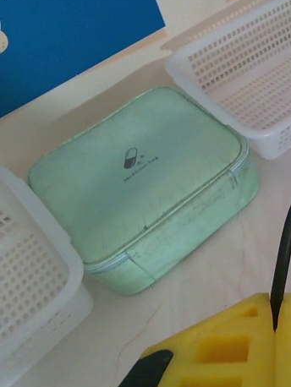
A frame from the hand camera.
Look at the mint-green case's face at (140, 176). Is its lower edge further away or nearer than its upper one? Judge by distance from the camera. Nearer.
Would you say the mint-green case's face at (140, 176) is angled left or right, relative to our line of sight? Left.
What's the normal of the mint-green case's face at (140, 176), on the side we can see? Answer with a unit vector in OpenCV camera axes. (-0.40, -0.57, -0.72)
